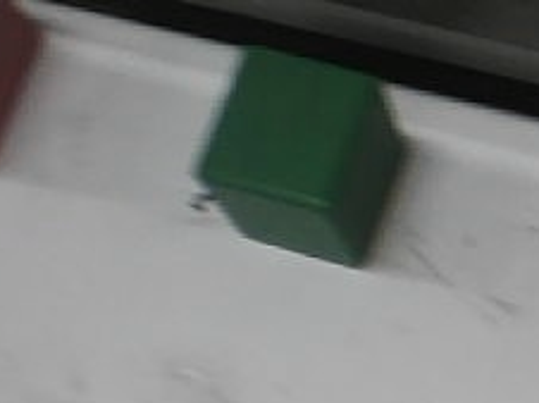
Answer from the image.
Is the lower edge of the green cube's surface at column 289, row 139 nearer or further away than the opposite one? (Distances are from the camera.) nearer
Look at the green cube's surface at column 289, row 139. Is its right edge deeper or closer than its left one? closer
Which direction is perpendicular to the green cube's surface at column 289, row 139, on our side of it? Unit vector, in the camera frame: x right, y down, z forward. x=-0.30, y=-0.41, z=-0.86
